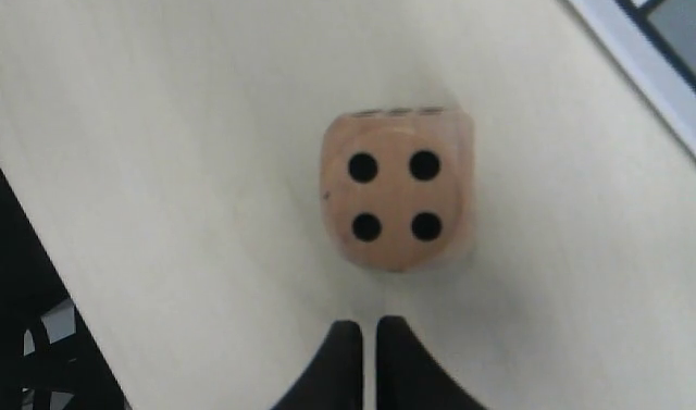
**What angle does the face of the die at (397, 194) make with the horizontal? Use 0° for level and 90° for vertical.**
3°

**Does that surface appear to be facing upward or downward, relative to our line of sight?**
Down

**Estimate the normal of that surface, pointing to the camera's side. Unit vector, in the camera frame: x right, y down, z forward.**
[-0.20, 0.18, -0.96]

